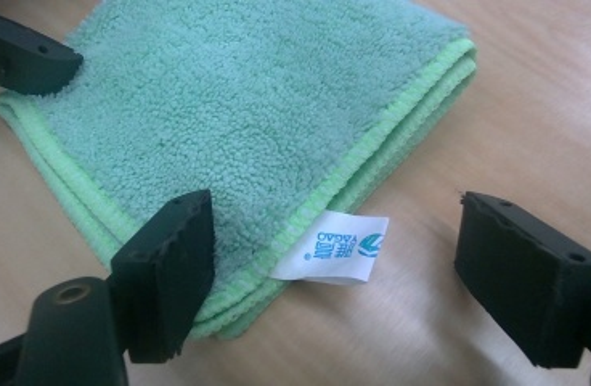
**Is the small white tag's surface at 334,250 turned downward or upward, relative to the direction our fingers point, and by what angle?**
upward by 33 deg

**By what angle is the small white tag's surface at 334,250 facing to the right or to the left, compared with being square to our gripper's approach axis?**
to the left by 1 deg

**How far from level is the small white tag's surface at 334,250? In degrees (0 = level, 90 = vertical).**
11 deg

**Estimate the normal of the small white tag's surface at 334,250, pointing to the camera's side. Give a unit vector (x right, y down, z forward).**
[-0.03, -0.26, -0.96]

